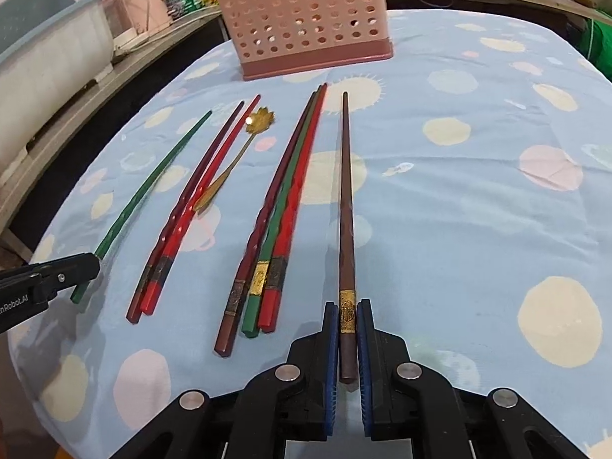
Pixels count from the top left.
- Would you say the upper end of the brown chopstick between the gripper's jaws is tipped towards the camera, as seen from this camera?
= no
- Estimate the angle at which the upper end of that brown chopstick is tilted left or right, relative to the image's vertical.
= left by 1 degree
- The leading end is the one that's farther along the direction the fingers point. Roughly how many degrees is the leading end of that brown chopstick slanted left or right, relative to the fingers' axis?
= left by 1 degree
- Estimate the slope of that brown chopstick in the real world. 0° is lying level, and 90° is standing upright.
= 5 degrees
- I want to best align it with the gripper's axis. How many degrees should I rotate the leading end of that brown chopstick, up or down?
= turn it down by 34 degrees
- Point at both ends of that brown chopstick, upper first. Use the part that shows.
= <344, 92> and <348, 387>
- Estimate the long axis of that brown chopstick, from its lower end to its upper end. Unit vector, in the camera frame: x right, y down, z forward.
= (0.08, -0.74, 0.67)
